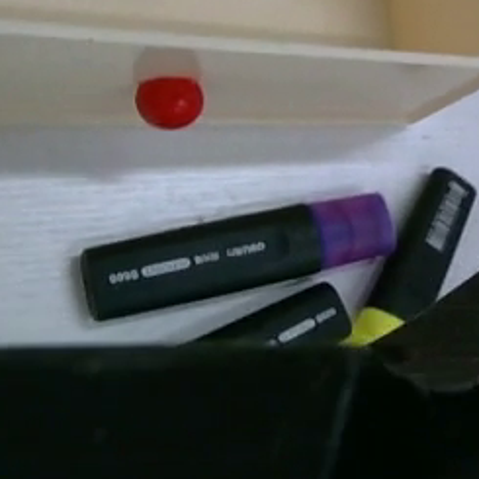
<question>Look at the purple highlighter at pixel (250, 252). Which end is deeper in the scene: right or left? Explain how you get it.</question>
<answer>Ends: left (84, 289); right (392, 220)
Axis, right to left (right, down, forward): x=-0.92, y=0.18, z=-0.35
Result: right</answer>
